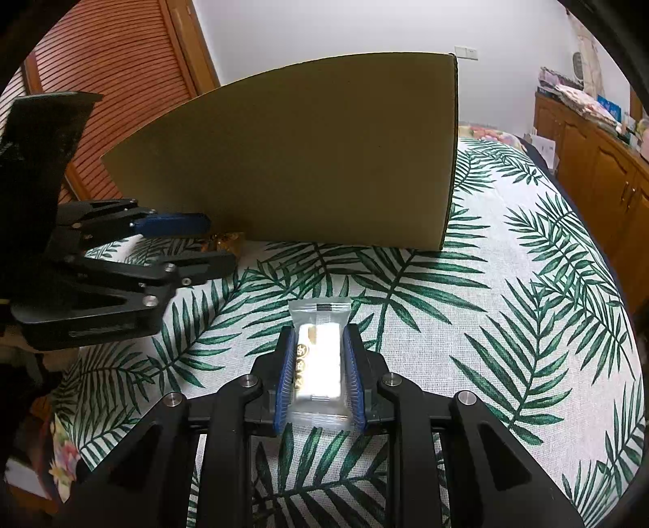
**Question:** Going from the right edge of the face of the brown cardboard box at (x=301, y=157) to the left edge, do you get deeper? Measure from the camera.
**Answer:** yes

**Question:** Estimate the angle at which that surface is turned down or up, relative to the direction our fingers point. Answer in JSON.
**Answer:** {"direction": "down", "degrees": 39}

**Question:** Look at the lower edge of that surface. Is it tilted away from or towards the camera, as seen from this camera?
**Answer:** away

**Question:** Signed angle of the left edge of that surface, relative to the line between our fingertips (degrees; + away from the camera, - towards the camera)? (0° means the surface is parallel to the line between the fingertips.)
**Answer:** 15

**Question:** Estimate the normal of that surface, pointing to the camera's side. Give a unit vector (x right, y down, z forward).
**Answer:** [-0.25, 0.76, -0.60]

